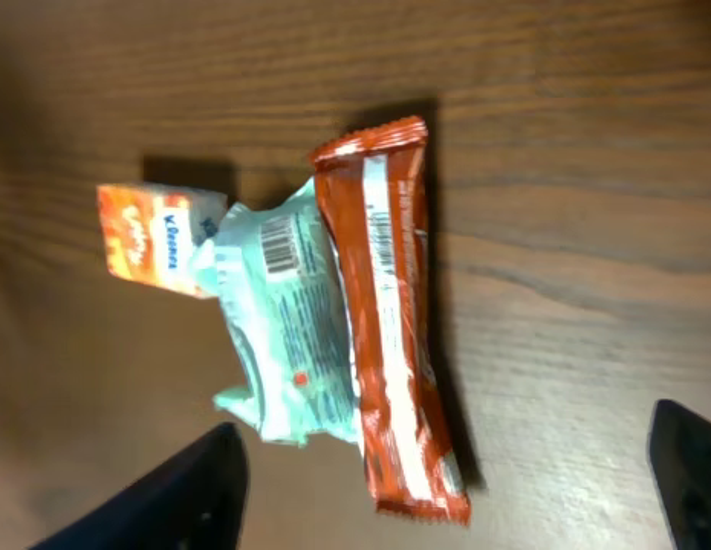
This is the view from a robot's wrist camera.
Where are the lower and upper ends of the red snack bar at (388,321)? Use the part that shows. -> (417,532) and (362,123)
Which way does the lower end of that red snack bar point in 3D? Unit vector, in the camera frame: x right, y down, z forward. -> x=0.14, y=0.98, z=0.12
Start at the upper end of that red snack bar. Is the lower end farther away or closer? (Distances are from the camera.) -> farther away
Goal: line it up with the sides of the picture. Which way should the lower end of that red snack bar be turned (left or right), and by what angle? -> turn it 8 deg left
